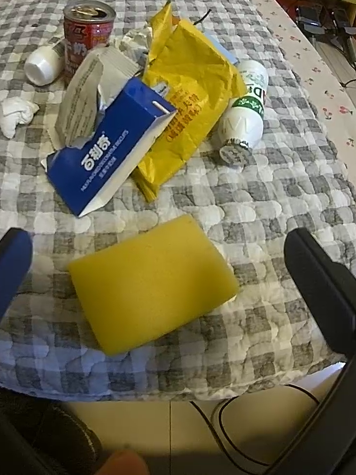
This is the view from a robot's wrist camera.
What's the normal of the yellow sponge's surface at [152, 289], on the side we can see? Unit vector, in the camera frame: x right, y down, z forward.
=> (0.18, -0.39, -0.90)
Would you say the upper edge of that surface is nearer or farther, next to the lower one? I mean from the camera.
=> Farther
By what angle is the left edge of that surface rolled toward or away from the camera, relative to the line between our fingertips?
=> 6° toward the camera
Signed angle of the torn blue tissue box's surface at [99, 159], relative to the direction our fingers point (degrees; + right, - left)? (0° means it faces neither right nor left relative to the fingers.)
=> -21
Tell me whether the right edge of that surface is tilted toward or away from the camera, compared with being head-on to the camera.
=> Toward the camera
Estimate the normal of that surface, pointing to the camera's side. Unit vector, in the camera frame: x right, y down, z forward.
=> (-0.26, 0.27, -0.93)
